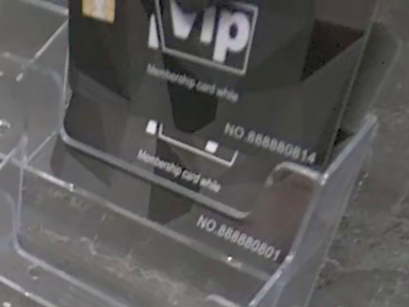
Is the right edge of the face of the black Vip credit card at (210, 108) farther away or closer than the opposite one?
closer
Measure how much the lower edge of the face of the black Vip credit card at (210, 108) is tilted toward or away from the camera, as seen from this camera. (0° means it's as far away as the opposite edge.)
toward by 7°
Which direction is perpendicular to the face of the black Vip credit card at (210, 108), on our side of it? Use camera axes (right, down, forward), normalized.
[-0.35, -0.09, -0.93]
